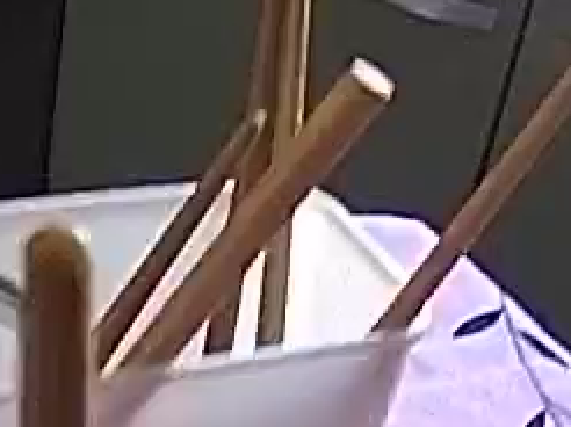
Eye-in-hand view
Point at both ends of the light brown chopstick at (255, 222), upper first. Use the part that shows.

(377, 68) and (133, 378)

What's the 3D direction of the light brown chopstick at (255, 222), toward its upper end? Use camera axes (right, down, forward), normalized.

(0.58, -0.74, -0.34)

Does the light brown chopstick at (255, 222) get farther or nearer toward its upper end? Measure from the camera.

nearer

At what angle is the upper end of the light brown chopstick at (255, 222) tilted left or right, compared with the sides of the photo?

right by 38 deg

